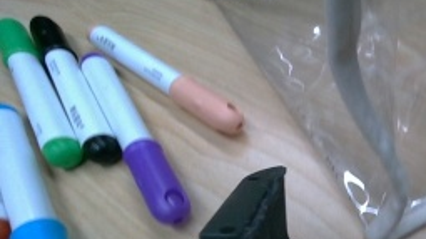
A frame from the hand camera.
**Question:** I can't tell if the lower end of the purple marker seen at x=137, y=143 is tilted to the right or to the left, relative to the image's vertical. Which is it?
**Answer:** to the right

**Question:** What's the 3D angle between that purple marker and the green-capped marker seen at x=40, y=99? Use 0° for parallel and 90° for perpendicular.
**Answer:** 1 degree

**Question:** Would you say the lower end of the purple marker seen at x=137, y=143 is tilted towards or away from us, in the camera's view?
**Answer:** towards us

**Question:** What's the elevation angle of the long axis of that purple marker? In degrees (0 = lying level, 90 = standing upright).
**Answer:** 0 degrees

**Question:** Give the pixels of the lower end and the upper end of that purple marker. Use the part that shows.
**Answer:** x=178, y=223 and x=90, y=53

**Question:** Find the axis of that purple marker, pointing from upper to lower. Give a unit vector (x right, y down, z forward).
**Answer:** x=0.38, y=0.57, z=-0.72

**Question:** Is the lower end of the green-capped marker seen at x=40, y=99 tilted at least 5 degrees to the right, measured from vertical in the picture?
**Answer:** yes

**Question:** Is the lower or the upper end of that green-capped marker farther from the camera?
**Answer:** the upper end

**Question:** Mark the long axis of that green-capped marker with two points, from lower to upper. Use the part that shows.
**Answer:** x=66, y=169 and x=10, y=19

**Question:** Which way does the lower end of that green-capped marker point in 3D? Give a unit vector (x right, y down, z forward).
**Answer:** x=0.38, y=0.59, z=-0.71

